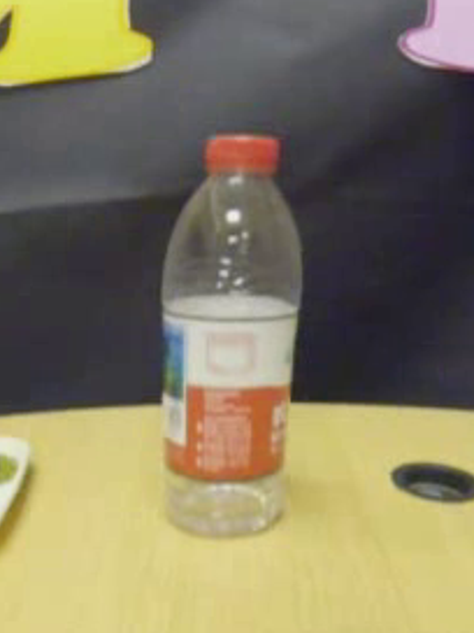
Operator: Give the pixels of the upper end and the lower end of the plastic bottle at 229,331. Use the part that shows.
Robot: 242,135 and 223,536
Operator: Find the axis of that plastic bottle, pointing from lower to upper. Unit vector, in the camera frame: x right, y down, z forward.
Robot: [0.03, -1.00, -0.09]
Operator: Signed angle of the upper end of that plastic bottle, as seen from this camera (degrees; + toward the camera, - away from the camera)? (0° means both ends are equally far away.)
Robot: 7
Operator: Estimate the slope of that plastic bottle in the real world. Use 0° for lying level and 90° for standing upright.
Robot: 85 degrees.
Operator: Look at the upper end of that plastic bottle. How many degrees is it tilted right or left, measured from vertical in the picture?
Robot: Right by 3 degrees.
